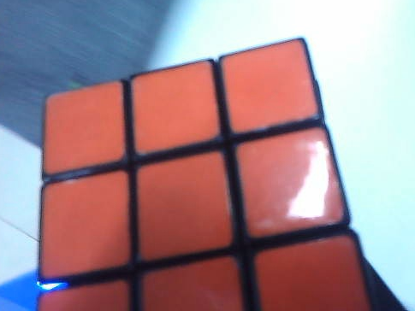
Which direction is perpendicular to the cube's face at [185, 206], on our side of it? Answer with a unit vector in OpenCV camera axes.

(-0.17, -0.18, -0.97)

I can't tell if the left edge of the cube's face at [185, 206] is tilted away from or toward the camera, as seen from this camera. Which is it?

away from the camera

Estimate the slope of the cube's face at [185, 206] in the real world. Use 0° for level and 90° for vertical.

23 degrees

